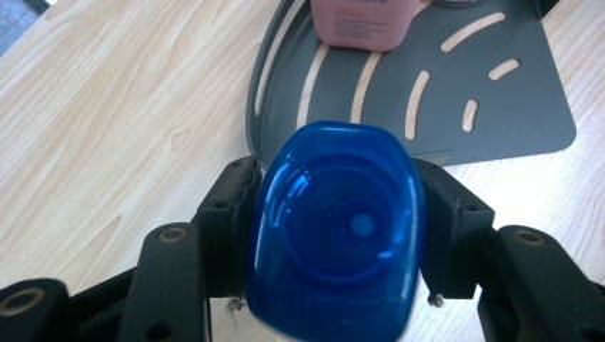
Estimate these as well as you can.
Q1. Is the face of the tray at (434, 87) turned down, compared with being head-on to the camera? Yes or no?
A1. No.

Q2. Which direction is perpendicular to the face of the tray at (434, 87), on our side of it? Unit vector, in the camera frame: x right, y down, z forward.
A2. [-0.11, -0.21, -0.97]

